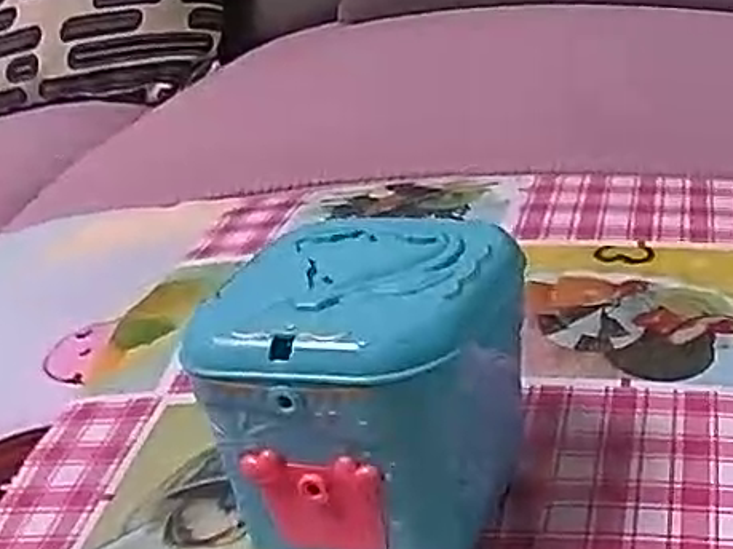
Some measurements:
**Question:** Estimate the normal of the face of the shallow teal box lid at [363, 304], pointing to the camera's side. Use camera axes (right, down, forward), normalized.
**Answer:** x=-0.16, y=-0.86, z=-0.48

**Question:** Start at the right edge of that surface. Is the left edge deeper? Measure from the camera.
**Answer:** Yes

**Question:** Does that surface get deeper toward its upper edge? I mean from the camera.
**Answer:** Yes

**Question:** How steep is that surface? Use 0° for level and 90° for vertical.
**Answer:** 4 degrees

